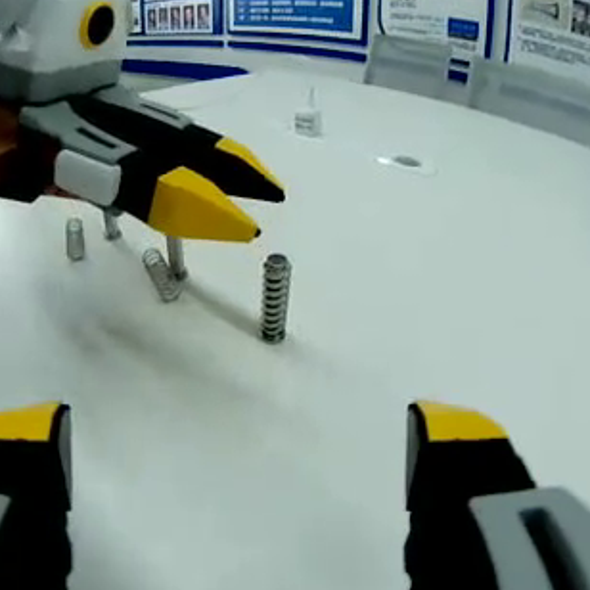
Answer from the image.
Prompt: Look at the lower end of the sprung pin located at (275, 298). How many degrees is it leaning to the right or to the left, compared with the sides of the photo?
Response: 4° to the left

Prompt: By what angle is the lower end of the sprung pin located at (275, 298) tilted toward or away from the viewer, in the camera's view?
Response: 38° away from the viewer

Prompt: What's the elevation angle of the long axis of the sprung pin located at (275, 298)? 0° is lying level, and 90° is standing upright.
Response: 88°

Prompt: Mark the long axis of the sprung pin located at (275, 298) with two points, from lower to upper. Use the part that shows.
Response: (272, 343) and (278, 253)

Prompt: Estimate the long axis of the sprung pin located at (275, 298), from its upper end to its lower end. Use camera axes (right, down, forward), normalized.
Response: (-0.07, 0.79, 0.60)

